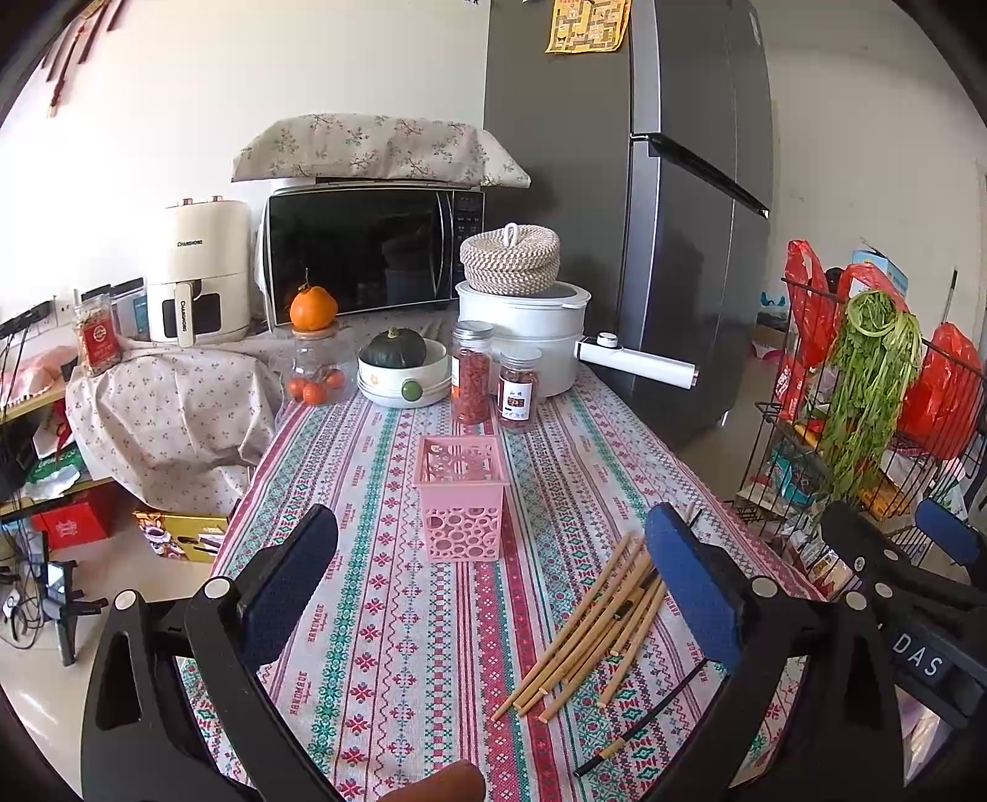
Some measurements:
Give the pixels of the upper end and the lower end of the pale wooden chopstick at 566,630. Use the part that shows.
630,532 and 491,720
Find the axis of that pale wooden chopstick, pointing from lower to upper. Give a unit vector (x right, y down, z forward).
(0.60, -0.33, 0.72)
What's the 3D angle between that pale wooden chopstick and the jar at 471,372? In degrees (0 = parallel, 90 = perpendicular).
89°
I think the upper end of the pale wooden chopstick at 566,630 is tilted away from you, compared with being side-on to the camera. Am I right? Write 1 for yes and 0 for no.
1
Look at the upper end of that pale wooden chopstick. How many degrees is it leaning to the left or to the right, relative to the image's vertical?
36° to the right
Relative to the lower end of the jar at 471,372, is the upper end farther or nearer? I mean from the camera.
nearer
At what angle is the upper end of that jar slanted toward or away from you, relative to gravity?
2° away from me
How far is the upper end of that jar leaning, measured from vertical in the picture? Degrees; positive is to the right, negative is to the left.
0
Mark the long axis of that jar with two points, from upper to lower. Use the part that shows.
470,321 and 471,424
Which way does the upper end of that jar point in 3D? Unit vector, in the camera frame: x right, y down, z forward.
(0.02, -0.92, -0.40)
